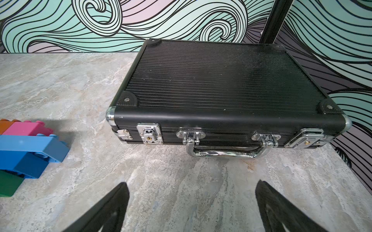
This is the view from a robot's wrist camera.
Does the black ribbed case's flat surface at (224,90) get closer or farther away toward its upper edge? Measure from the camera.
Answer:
Farther away.
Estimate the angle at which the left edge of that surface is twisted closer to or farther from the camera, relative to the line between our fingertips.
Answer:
Closer by 3°.
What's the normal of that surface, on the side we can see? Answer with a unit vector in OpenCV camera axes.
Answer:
(0.04, -0.63, -0.77)
